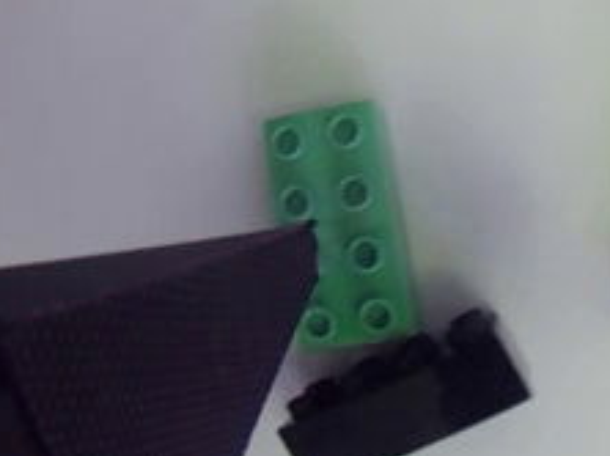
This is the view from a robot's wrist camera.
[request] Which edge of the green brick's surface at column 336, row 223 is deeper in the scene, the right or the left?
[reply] The left edge.
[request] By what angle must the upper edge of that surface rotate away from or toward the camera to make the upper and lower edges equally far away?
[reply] Turn it 1° away from the camera.
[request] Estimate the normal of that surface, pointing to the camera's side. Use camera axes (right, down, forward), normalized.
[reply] (-0.29, 0.02, -0.96)
